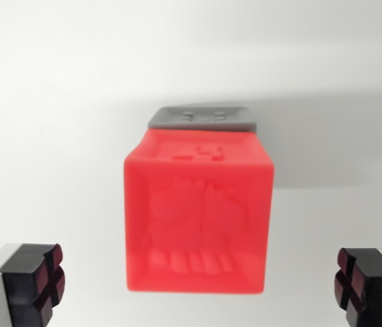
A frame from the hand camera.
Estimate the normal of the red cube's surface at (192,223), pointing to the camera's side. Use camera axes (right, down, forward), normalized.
(-0.02, 0.25, -0.97)
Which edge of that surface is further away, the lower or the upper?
Lower
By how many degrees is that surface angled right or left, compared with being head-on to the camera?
Left by 1°
